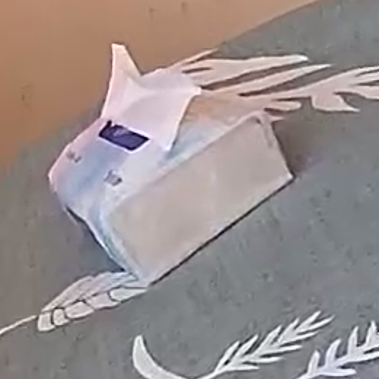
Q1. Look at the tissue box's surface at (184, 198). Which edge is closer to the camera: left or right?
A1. the left edge

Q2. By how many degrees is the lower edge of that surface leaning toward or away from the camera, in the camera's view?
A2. 8 degrees away from the camera

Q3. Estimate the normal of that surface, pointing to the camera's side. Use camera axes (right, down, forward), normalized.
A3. x=0.33, y=0.12, z=-0.94

